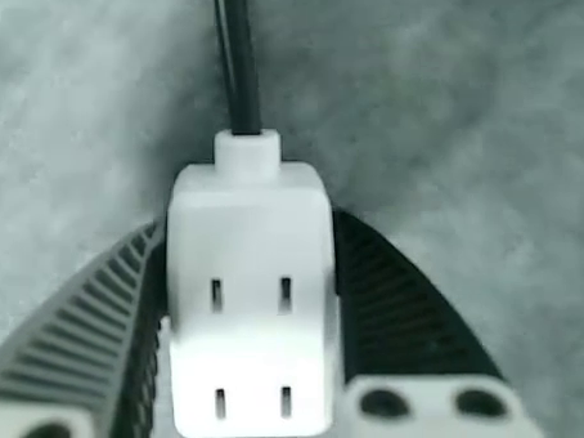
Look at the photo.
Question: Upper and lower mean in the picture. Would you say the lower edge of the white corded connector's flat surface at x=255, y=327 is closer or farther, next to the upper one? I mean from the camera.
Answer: farther

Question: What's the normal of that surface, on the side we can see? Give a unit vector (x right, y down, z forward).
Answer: (0.01, 0.32, -0.95)

